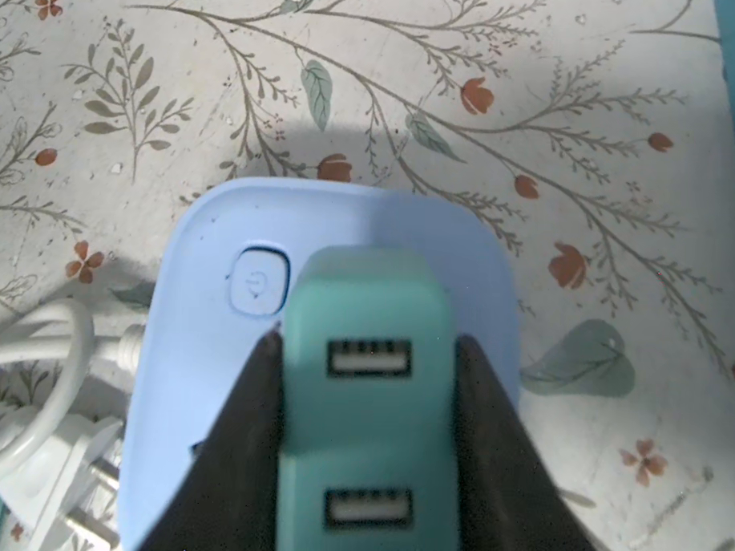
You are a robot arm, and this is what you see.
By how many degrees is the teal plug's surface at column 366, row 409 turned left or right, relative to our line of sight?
0°
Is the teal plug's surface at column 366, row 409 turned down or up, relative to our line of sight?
Down
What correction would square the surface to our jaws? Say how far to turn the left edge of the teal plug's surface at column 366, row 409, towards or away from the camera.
0°
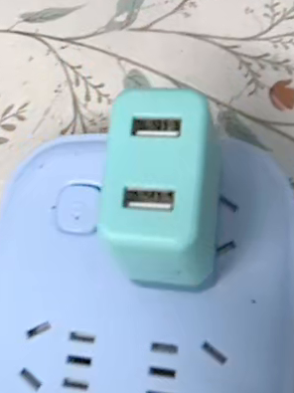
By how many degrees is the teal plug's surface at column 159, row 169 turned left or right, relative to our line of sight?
Left by 10°
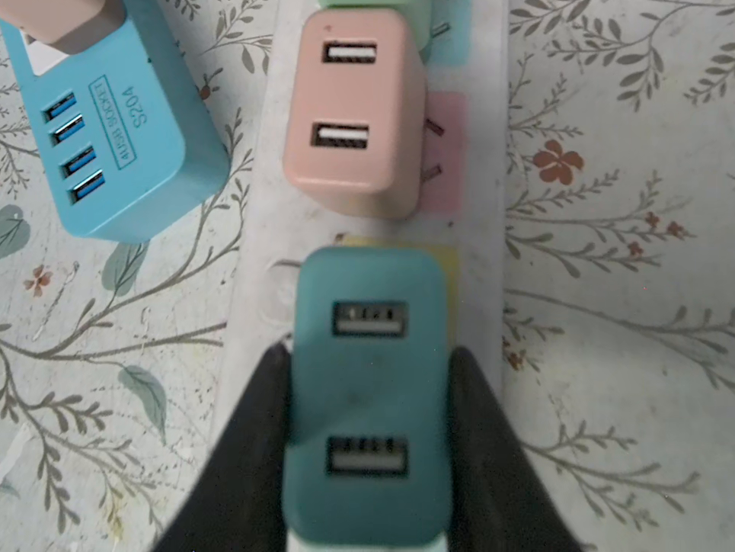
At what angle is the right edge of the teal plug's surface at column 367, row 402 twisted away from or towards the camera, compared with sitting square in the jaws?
Towards by 2°
